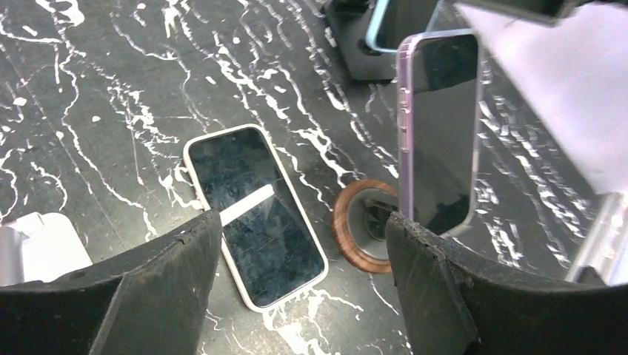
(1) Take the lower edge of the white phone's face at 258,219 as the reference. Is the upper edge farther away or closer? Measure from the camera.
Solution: Farther away.
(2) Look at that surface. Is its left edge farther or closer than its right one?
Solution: Closer.
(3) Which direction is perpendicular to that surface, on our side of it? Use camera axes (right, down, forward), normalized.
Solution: x=0.40, y=-0.33, z=-0.85
